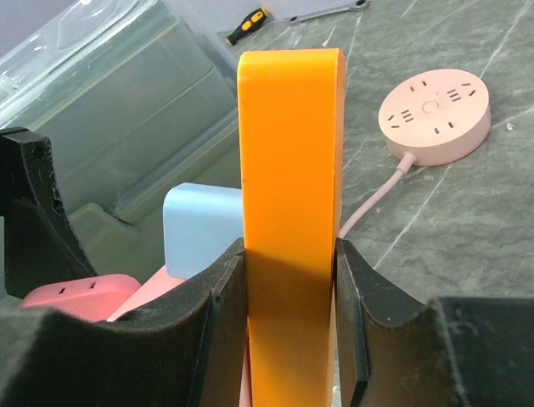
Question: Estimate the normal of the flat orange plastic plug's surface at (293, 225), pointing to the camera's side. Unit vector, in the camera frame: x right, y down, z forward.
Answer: (-0.15, 0.36, -0.92)

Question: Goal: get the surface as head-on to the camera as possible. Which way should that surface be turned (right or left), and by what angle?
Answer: Turn it 5 degrees right

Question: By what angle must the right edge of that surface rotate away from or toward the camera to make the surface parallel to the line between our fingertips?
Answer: Turn it 2 degrees away from the camera

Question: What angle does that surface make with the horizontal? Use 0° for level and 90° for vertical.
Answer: 59 degrees

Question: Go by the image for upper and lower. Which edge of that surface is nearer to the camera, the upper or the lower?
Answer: Upper

